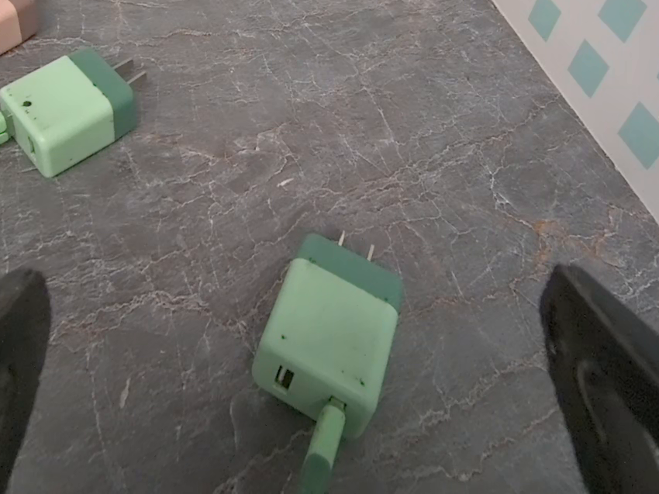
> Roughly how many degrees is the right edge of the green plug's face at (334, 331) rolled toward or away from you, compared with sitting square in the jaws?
7° away
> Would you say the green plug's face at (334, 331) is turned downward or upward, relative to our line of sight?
up
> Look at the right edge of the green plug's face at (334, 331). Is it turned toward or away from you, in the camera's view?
away
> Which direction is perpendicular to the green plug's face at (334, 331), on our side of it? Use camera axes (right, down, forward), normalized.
x=0.18, y=-0.48, z=-0.86
